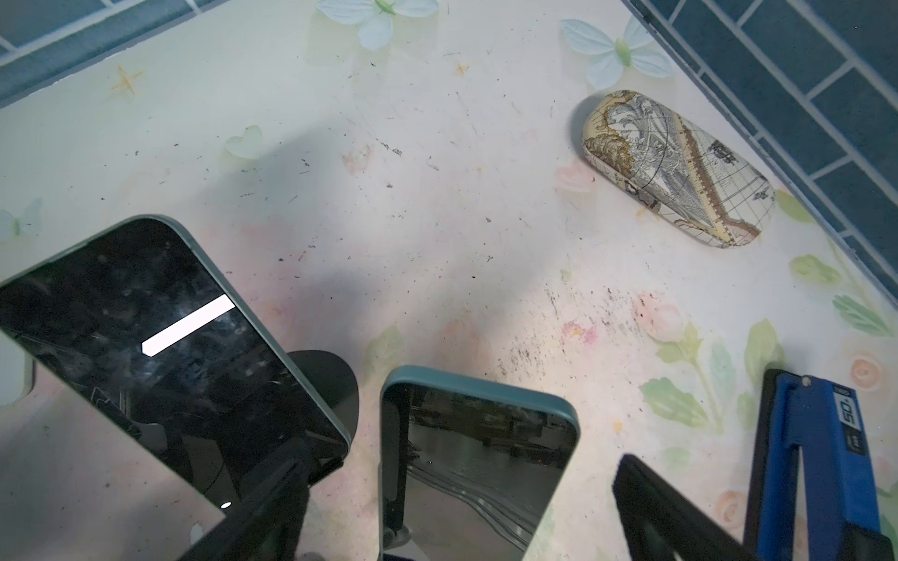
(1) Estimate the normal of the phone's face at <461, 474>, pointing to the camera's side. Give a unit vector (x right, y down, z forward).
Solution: x=-0.16, y=0.46, z=-0.87
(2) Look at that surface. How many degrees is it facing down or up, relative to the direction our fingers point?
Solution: down by 3 degrees
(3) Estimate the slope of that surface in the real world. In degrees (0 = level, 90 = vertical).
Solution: 44 degrees
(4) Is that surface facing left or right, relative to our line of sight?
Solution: left
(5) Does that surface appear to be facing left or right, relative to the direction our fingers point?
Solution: left
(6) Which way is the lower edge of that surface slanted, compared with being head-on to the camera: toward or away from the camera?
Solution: away
